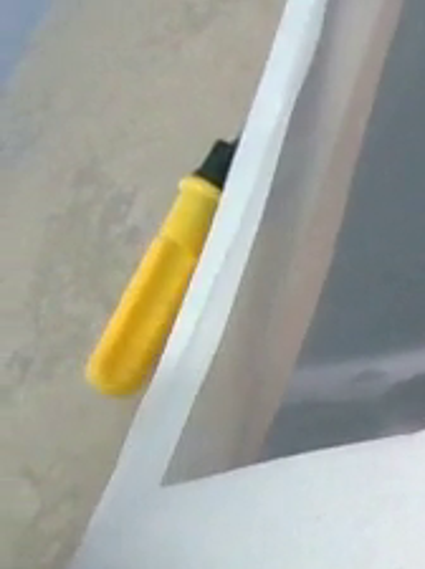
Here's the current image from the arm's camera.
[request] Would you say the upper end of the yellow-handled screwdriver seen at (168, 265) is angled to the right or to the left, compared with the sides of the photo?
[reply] Right
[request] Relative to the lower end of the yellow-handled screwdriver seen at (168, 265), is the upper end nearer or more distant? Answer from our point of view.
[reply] More distant
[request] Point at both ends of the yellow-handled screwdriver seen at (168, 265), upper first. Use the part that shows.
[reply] (226, 136) and (109, 394)
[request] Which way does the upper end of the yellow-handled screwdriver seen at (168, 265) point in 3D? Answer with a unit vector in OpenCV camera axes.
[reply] [0.40, -0.88, 0.27]
